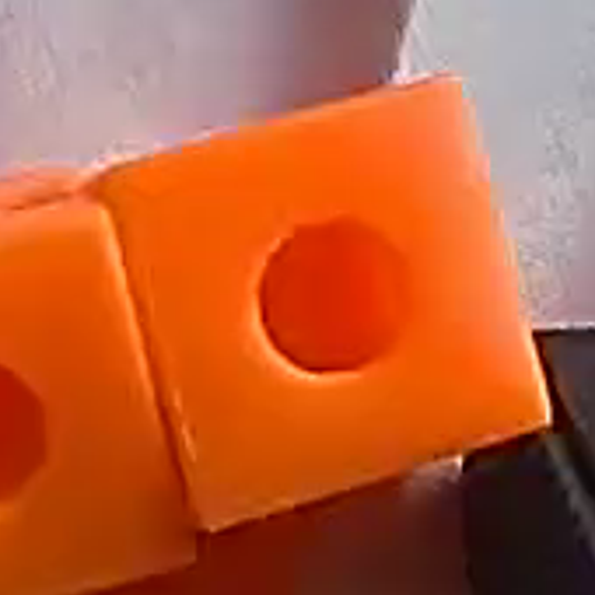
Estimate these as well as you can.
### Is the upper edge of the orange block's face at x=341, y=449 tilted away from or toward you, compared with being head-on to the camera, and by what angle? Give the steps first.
Normal (right, down, forward): [0.21, -0.07, -0.98]
Result: 0 degrees

